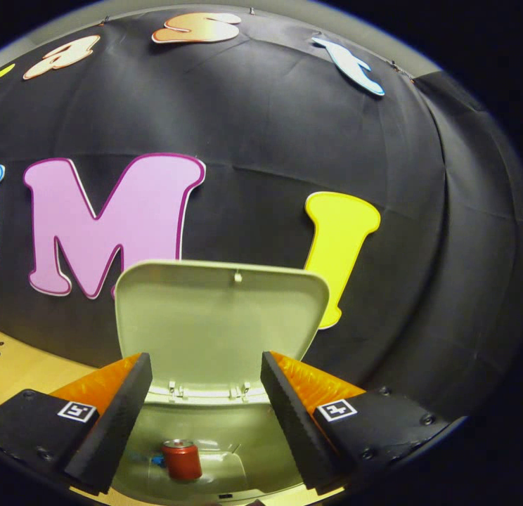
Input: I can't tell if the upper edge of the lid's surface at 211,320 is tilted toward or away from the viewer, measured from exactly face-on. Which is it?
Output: toward the viewer
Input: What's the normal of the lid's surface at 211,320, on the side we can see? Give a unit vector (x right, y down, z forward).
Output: x=0.27, y=0.28, z=-0.92
